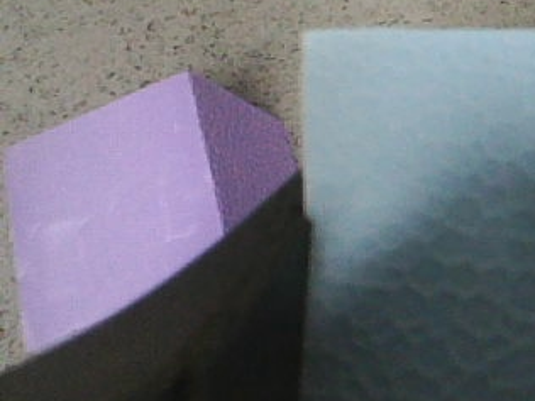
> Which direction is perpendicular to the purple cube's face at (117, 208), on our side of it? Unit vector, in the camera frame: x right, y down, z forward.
[-0.44, -0.19, -0.87]
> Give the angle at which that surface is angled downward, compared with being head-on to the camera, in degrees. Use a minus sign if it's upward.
-14
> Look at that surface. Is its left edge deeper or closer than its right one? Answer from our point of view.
Deeper
